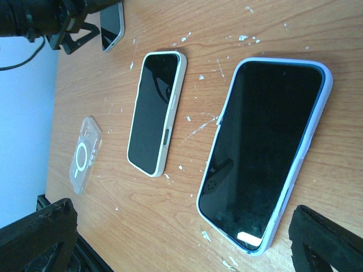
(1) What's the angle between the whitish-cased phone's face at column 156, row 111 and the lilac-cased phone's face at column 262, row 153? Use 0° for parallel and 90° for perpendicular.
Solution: 1 degree.
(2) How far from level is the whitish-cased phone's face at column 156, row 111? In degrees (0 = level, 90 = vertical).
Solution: 0 degrees.
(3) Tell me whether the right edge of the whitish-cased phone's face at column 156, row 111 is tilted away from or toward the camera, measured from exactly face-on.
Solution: Toward.
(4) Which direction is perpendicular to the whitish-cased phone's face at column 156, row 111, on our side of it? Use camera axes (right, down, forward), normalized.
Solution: x=-0.72, y=-0.06, z=-0.69
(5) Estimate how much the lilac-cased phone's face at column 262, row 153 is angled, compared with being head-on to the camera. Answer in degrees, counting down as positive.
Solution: 0
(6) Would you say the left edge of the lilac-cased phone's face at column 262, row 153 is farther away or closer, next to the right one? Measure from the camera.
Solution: Farther away.
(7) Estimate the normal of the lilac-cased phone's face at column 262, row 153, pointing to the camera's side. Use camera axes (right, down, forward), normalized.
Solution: x=-0.73, y=-0.07, z=-0.68
